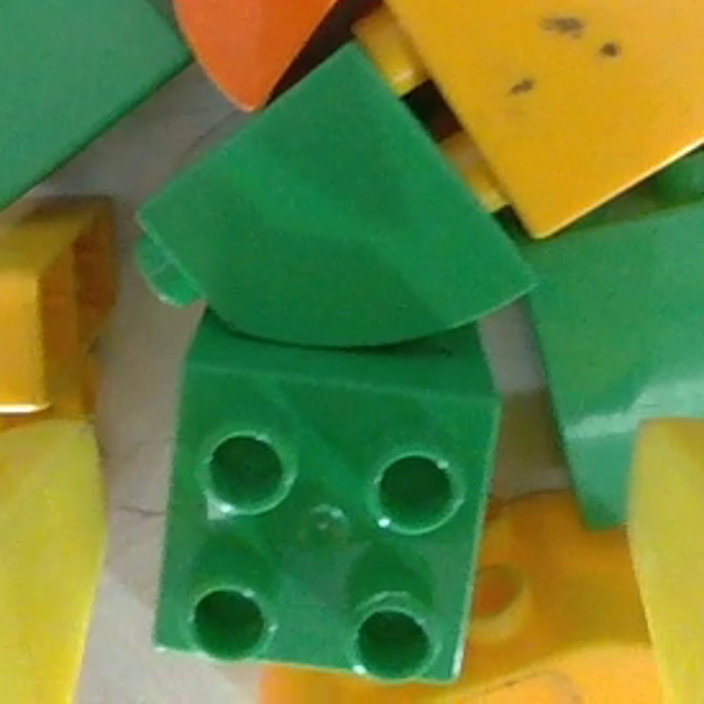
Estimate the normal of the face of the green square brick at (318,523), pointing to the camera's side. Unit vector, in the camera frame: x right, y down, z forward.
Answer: (-0.03, 0.35, -0.94)
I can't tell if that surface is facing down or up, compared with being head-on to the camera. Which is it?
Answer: down
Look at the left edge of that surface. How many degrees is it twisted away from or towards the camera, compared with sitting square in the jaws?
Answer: 1° away from the camera
